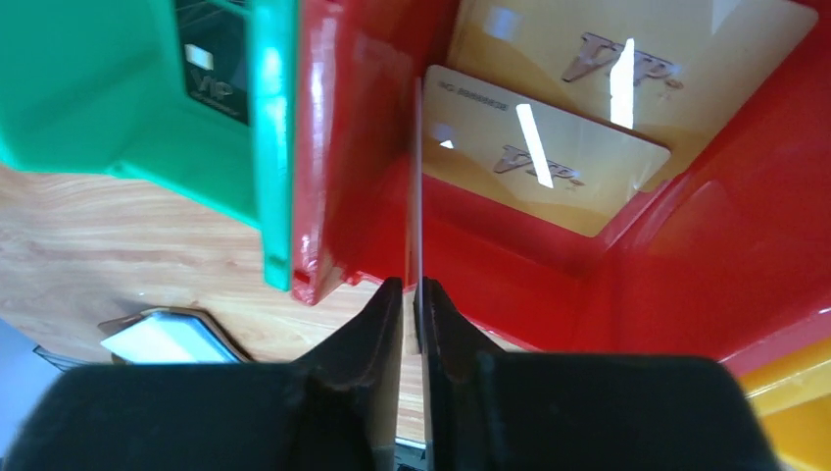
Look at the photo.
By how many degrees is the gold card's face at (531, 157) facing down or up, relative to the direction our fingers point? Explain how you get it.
Normal (right, down, forward): (-0.32, 0.74, -0.59)
Fingers: (0.00, -0.77, 0.64)
Result: Down by 1°.
